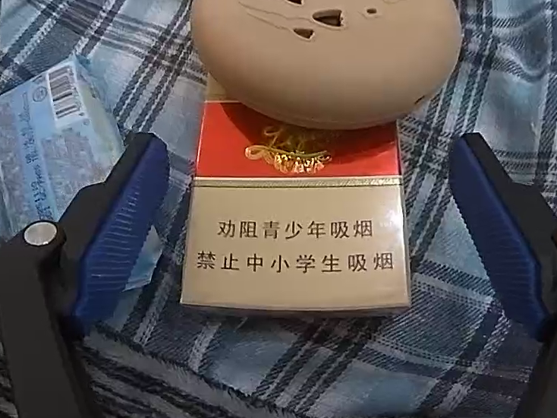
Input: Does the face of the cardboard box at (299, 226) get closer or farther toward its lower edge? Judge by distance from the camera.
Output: closer
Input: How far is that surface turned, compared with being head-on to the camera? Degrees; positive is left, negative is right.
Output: 4
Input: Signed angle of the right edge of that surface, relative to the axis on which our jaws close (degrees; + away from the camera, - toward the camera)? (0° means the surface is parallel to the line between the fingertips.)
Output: -4
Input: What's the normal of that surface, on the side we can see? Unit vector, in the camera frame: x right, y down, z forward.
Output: (-0.11, -0.28, -0.95)
